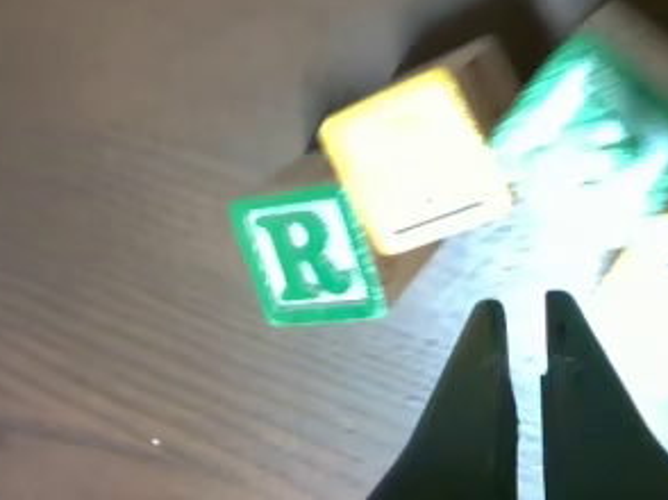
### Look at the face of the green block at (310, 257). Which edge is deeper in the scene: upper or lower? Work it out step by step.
Normal (right, down, forward): (-0.48, 0.41, -0.77)
Result: the lower edge

